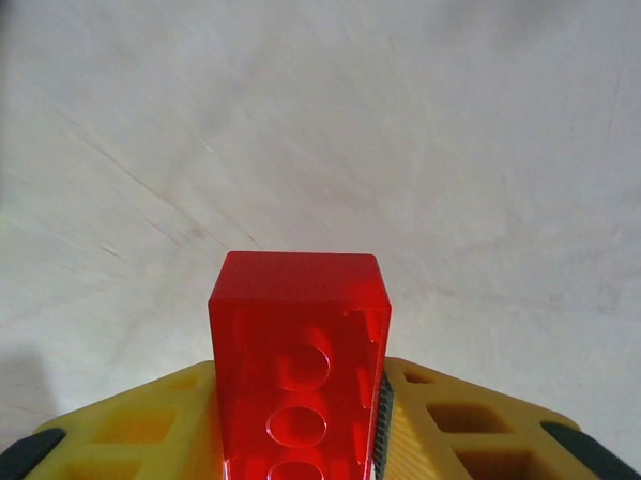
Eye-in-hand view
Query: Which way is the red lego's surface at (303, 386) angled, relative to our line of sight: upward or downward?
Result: Downward.
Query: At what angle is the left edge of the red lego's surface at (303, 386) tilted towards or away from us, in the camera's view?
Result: 1° towards us.
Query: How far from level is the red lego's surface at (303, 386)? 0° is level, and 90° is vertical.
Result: 6°.
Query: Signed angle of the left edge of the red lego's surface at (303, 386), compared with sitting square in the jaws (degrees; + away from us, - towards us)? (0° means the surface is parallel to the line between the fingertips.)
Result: 0
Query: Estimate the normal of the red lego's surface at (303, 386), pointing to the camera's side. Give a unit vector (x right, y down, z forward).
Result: [0.05, 0.39, -0.92]
